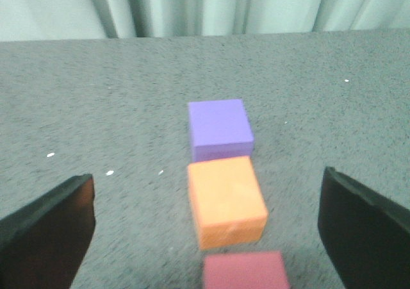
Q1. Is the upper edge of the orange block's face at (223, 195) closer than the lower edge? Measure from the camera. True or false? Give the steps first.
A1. Normal (right, down, forward): x=0.02, y=-0.59, z=-0.81
Result: false

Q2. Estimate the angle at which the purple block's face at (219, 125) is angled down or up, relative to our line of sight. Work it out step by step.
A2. Normal (right, down, forward): x=0.02, y=-0.58, z=-0.81
Result: 39 deg up

